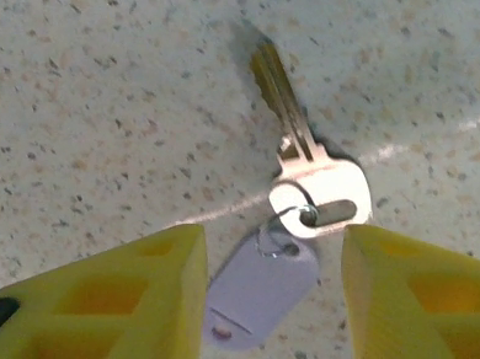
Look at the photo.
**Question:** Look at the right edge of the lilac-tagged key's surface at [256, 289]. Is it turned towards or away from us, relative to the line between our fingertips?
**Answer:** towards

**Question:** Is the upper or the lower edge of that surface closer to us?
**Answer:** upper

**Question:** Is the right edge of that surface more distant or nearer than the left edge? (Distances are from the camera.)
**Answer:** nearer

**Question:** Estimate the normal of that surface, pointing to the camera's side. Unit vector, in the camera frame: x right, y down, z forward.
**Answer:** [-0.20, 0.53, -0.82]

